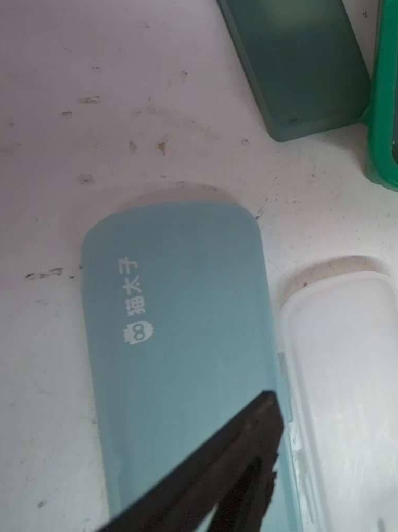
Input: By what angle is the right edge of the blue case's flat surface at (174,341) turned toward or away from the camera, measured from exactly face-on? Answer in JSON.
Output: {"direction": "toward", "degrees": 6}
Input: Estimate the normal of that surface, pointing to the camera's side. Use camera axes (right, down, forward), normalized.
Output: [-0.08, 0.03, -1.00]
